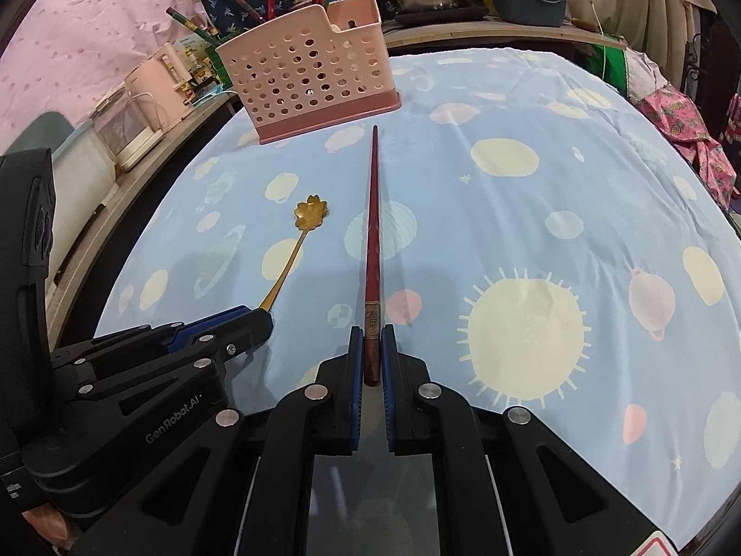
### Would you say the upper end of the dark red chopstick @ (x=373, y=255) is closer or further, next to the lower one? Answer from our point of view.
further

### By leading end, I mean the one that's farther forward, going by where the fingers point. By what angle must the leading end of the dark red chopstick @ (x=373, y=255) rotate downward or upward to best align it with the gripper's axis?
turn it 35° downward

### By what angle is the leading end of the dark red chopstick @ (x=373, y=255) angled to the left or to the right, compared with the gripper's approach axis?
1° to the right

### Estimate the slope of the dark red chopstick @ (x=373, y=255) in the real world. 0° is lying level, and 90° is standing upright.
4°

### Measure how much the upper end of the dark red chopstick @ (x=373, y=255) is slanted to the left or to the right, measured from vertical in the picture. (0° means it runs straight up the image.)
1° to the right

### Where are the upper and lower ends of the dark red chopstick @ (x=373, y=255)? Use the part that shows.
(x=374, y=125) and (x=371, y=386)

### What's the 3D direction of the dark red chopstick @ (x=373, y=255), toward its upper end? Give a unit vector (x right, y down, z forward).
[0.02, -0.79, 0.61]

